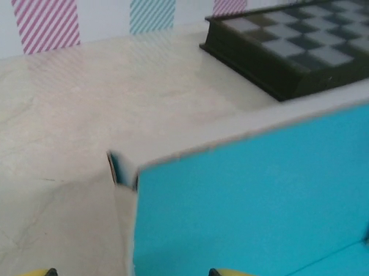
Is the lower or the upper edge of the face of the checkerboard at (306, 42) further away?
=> upper
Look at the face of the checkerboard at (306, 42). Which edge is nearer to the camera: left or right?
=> left
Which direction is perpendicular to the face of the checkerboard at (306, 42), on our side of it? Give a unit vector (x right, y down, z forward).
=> (0.17, -0.76, -0.63)
